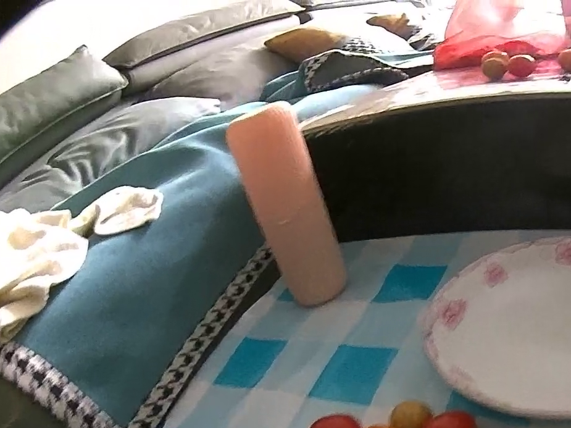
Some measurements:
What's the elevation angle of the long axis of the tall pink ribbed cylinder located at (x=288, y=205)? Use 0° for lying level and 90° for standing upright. 86°
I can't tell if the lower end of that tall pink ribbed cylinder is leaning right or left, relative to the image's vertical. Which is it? right
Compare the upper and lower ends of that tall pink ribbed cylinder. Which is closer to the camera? upper
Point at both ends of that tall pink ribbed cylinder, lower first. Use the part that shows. (x=325, y=301) and (x=255, y=110)
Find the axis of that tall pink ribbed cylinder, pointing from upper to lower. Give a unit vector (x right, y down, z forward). [0.36, 0.88, 0.31]
